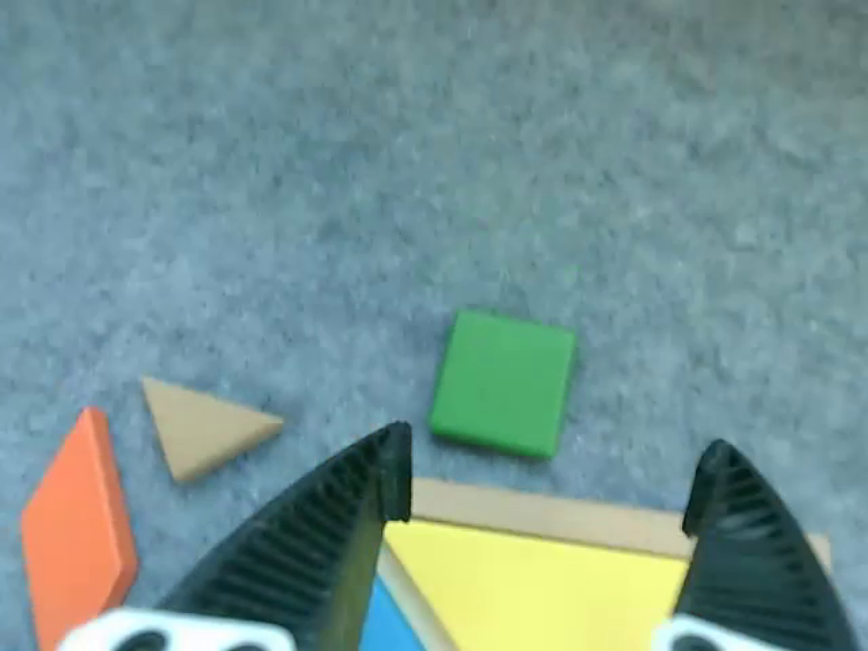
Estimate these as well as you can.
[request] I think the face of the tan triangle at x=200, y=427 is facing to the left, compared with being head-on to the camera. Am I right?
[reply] Yep
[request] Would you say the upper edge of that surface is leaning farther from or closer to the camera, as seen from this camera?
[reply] Farther
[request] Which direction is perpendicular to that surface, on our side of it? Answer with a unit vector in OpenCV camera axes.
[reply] x=-0.13, y=-0.34, z=-0.93
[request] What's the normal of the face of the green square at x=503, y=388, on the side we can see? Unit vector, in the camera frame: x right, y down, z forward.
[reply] x=-0.14, y=-0.32, z=-0.94
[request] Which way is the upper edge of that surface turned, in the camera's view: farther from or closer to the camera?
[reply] Farther
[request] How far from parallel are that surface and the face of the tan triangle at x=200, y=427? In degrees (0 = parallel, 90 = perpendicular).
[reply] 1 degree
